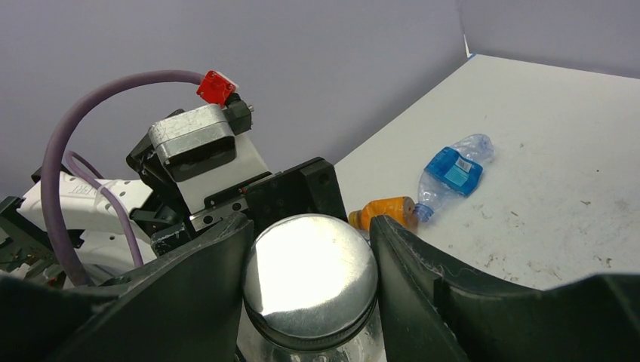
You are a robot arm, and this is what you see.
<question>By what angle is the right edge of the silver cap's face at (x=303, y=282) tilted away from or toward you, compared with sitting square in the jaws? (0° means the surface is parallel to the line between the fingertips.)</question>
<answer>Toward me by 5 degrees.</answer>
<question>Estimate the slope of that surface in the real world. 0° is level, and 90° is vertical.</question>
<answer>24 degrees.</answer>
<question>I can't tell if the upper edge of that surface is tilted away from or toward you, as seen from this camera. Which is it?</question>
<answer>Away from me.</answer>
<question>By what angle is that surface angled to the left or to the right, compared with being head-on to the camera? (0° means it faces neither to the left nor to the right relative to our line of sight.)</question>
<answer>To the left by 7 degrees.</answer>
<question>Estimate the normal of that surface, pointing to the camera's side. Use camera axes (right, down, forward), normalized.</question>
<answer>x=-0.08, y=-0.60, z=-0.80</answer>
